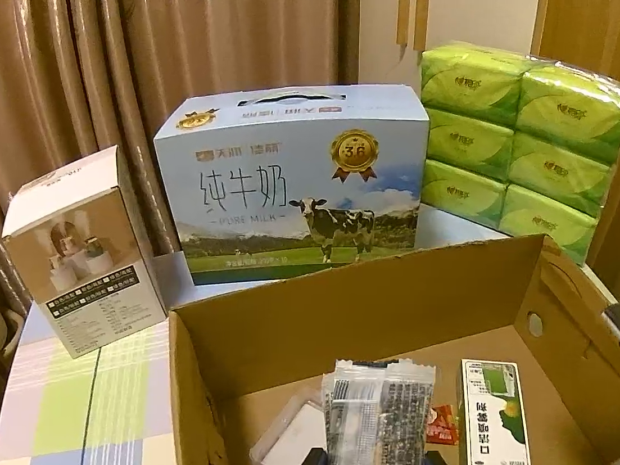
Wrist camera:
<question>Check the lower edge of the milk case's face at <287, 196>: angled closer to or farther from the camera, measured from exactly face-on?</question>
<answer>farther from the camera</answer>
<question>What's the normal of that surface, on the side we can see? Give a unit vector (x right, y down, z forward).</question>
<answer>[-0.02, 0.56, -0.83]</answer>
